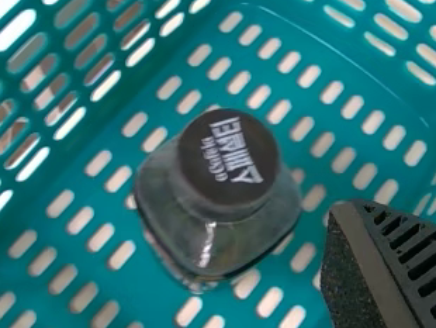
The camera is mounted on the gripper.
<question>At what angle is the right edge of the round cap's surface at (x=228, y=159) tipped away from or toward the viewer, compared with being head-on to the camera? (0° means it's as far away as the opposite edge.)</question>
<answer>6 deg away.</answer>
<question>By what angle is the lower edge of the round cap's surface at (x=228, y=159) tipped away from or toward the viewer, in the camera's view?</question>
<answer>20 deg toward.</answer>
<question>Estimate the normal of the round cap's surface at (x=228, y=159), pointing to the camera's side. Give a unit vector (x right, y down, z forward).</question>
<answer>x=0.08, y=-0.34, z=-0.94</answer>
